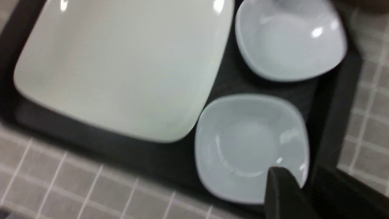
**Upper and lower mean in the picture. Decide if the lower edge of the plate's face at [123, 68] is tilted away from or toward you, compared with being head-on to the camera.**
toward

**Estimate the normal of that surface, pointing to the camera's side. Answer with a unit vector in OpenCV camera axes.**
[0.00, -0.23, -0.97]

